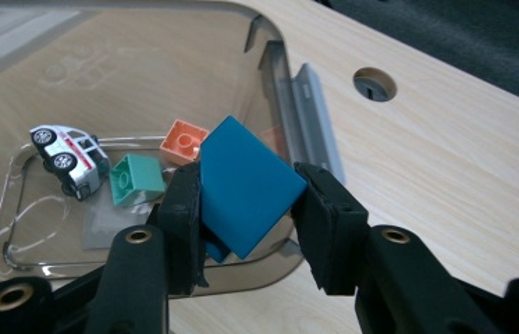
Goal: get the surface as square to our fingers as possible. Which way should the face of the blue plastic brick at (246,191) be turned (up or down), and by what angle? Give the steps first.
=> Normal (right, down, forward): [-0.09, -0.22, -0.97]
Fingers: [-0.12, -0.29, 0.95]
Result: Turn it down by 30 deg
